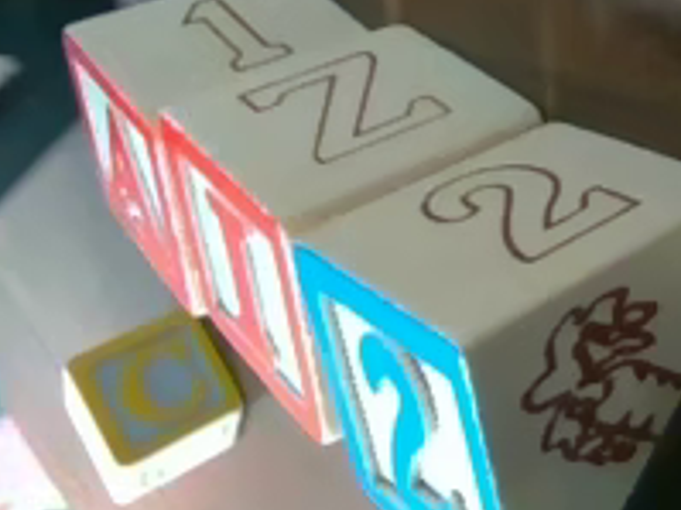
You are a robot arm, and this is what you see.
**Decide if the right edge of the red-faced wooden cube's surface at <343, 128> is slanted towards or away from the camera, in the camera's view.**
Towards.

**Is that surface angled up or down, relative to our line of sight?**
Up.

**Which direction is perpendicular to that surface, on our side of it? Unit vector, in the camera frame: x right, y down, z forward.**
(-0.17, -0.80, -0.58)

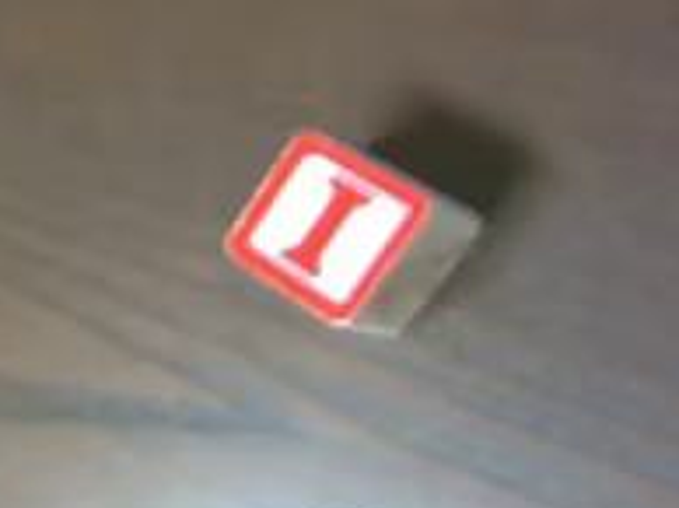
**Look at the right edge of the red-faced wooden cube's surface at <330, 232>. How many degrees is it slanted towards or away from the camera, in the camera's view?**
Towards by 21 degrees.

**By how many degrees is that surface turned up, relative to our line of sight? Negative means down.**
7

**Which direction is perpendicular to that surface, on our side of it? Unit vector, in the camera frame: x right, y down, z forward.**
(-0.35, -0.09, -0.93)

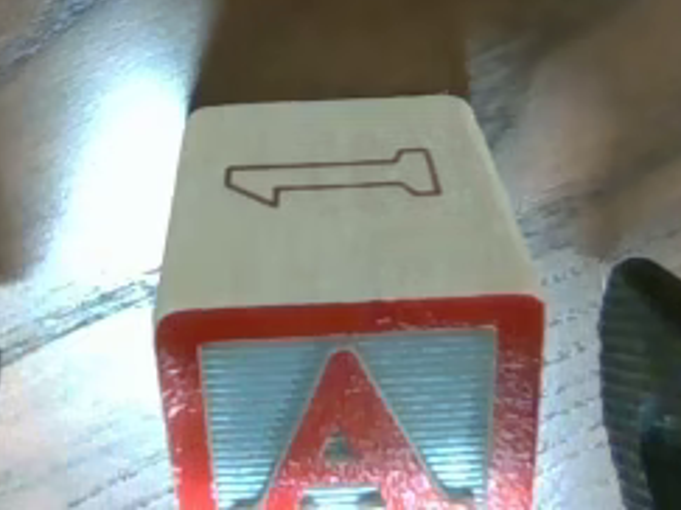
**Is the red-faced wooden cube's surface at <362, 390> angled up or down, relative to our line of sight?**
Down.

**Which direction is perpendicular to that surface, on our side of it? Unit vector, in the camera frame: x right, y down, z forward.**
(0.08, 0.58, -0.81)

